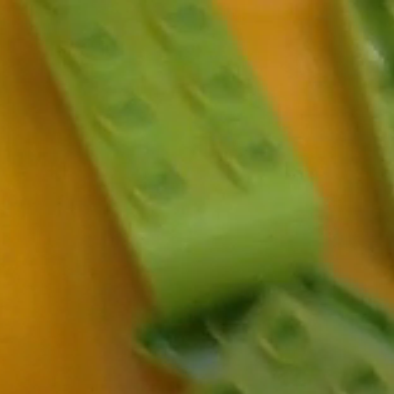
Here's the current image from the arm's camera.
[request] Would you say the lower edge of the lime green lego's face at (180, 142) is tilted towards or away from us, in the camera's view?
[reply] towards
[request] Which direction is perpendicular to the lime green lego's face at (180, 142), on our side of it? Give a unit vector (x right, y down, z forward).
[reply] (-0.13, -0.54, -0.83)
